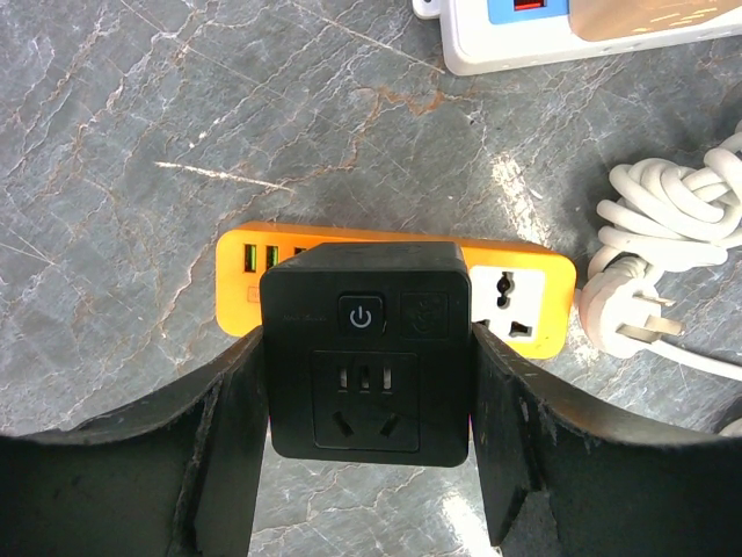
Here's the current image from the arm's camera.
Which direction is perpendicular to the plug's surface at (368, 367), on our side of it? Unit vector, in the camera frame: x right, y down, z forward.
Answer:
[-0.12, 0.16, -0.98]
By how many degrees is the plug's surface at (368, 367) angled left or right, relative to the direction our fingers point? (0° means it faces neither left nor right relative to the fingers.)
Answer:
left by 8°
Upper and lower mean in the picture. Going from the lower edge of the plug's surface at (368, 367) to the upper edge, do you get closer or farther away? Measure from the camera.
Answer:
closer
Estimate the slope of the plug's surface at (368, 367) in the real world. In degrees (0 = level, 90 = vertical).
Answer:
7°
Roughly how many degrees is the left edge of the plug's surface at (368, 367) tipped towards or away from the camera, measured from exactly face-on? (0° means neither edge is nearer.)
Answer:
away from the camera by 8°
